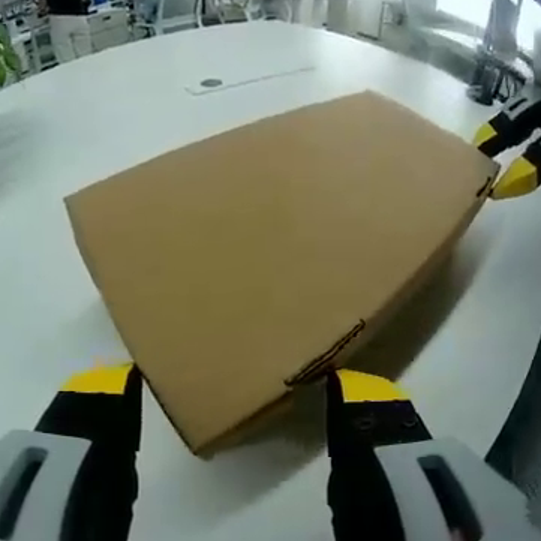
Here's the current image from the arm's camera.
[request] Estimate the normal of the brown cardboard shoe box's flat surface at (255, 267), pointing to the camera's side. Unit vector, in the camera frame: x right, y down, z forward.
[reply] (0.06, -0.58, -0.81)
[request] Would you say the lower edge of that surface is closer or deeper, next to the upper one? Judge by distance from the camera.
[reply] closer
